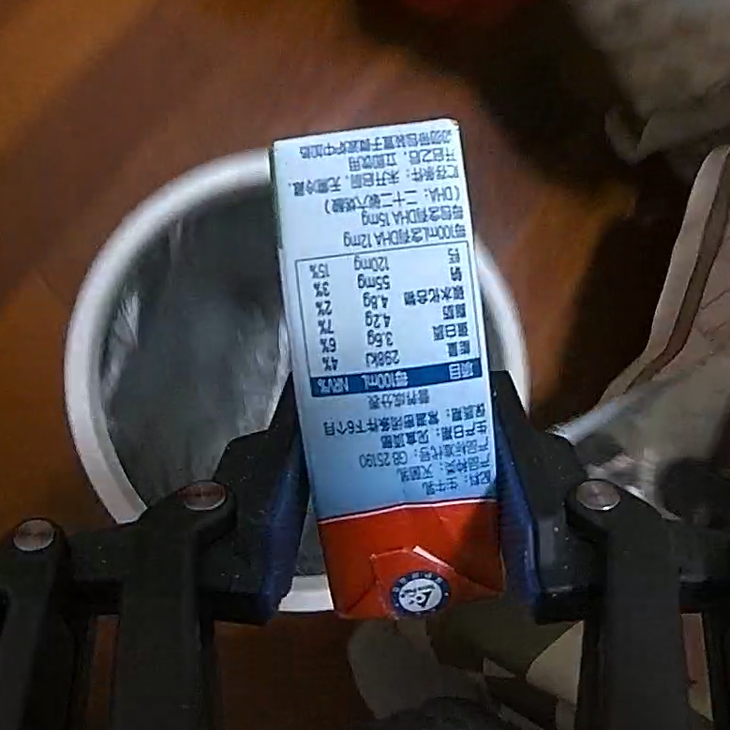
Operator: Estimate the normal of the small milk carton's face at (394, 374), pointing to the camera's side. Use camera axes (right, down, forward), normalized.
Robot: (0.06, 0.17, -0.98)
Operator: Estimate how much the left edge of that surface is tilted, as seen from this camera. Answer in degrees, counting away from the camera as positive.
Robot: -6
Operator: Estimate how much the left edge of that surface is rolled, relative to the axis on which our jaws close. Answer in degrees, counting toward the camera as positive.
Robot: 6
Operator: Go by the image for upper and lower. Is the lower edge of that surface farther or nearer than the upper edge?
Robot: farther
